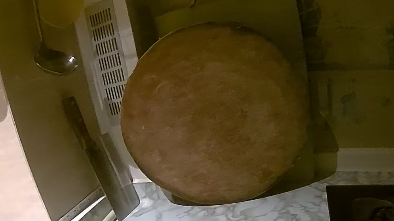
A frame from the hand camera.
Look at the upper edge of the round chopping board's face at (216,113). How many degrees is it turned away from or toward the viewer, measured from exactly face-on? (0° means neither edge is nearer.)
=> toward by 13°
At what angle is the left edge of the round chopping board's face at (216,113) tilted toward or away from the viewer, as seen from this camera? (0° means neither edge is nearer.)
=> 0°
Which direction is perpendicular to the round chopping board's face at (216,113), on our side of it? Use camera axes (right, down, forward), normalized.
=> [-0.05, 0.22, -0.97]
